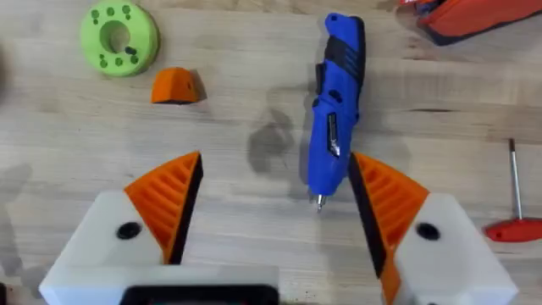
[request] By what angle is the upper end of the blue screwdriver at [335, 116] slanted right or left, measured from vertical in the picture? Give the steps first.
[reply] Ends: upper [350, 13]; lower [321, 211]
Result: Right by 8°
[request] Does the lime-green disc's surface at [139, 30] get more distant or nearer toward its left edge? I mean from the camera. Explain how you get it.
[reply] Normal (right, down, forward): [-0.08, 0.14, -0.99]
Result: More distant
